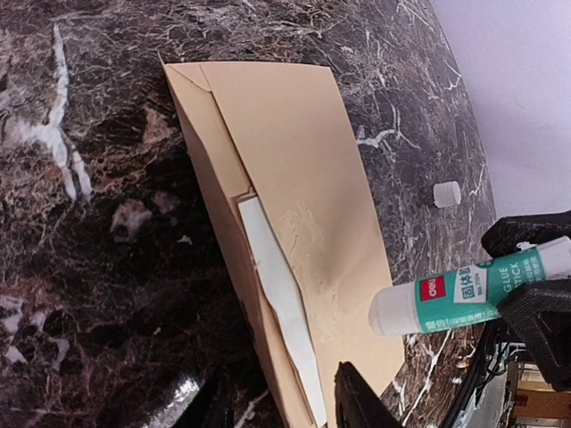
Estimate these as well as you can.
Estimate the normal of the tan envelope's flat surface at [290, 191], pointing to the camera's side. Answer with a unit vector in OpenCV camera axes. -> [0.65, -0.11, -0.75]
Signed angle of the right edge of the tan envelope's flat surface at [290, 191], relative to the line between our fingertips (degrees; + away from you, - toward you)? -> 40
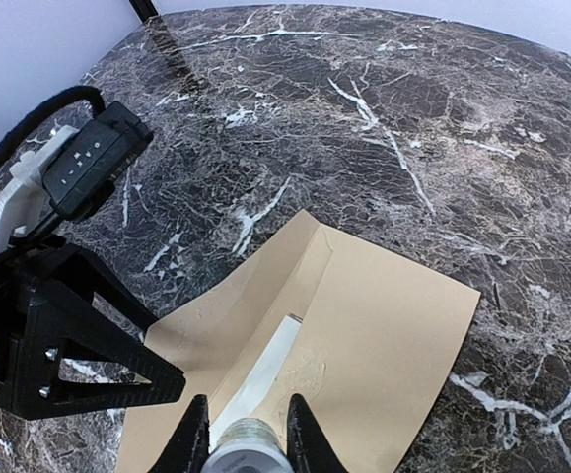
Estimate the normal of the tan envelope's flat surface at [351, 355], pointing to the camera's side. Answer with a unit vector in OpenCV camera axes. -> [-0.20, -0.48, -0.85]
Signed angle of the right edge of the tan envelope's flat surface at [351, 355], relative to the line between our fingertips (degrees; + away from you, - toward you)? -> -17
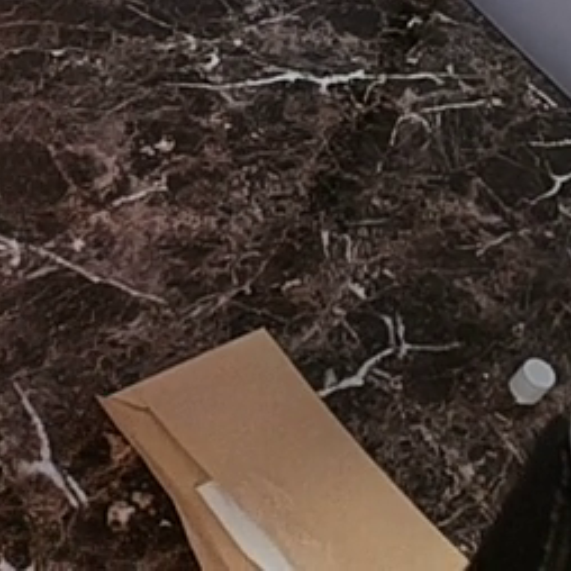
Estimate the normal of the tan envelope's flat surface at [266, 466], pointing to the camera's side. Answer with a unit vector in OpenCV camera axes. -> [0.29, -0.58, -0.76]
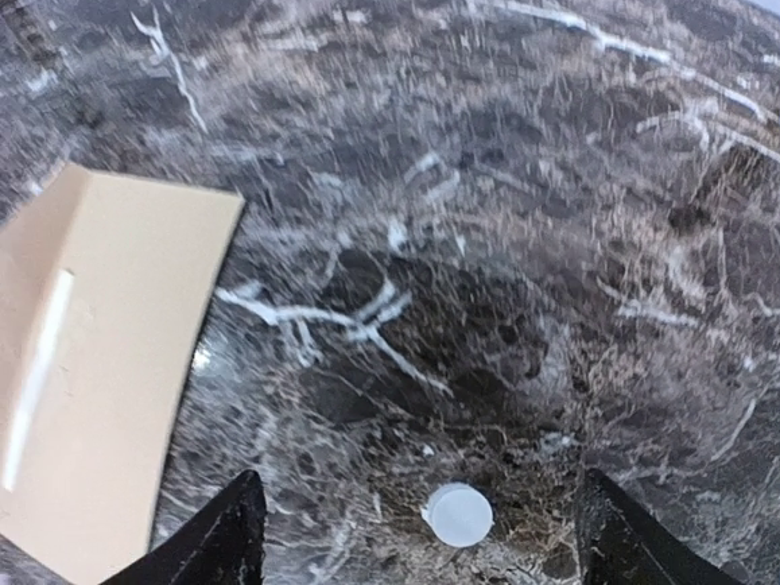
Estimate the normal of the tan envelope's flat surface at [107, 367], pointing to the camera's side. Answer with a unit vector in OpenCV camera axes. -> [-0.02, -0.30, -0.95]
